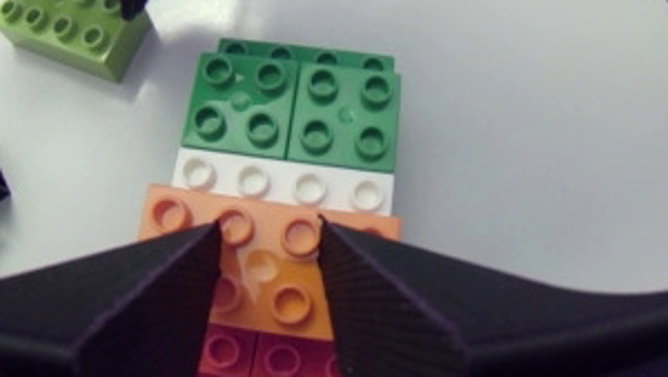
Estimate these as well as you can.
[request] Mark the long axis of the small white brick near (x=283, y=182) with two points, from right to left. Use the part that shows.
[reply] (x=392, y=196) and (x=174, y=165)
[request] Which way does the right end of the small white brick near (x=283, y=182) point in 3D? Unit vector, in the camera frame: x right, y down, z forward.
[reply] (0.99, 0.14, 0.01)
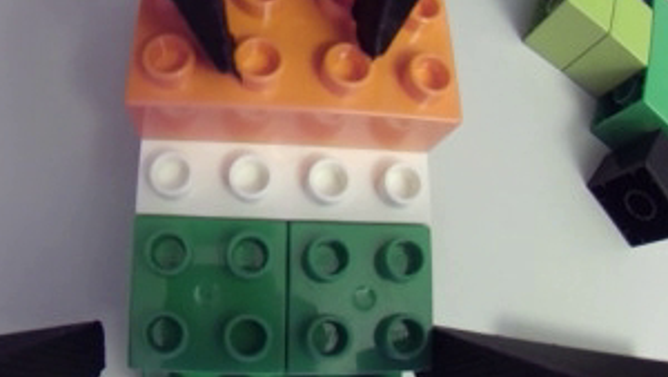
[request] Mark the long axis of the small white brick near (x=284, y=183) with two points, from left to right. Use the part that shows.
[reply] (x=137, y=176) and (x=432, y=191)
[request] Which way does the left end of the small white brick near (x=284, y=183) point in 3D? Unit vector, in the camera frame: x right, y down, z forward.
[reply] (-0.98, -0.05, -0.19)
